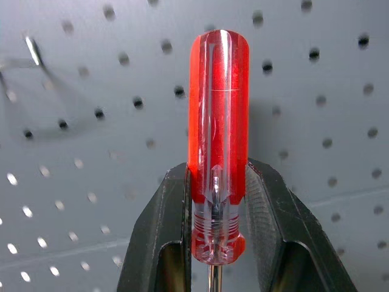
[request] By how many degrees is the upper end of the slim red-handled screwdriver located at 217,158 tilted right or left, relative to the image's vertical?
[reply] right by 1 degree
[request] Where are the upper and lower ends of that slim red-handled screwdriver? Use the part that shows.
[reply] 219,30 and 214,291
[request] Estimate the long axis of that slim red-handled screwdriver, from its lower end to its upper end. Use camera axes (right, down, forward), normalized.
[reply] x=0.01, y=-1.00, z=-0.06
